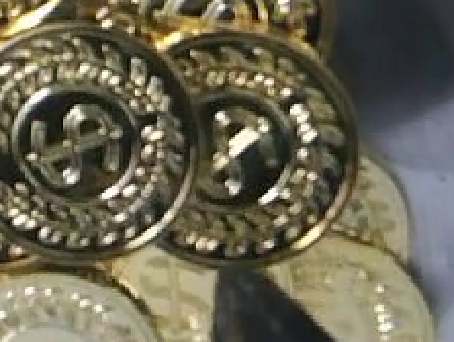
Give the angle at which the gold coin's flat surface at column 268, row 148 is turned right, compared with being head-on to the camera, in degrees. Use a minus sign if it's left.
6
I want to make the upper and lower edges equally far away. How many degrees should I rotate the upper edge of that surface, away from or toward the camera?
Turn it 16° away from the camera.
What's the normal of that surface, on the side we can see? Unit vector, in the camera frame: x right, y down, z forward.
[0.06, 0.29, -0.95]
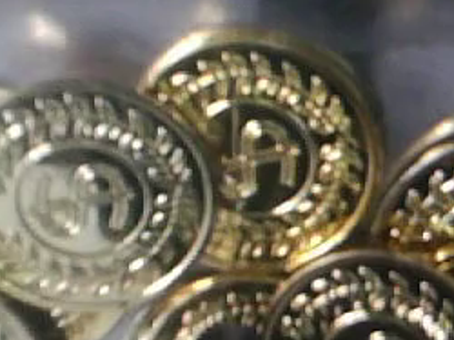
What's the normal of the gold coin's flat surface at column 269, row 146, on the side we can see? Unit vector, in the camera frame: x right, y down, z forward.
[-0.18, 0.31, -0.93]
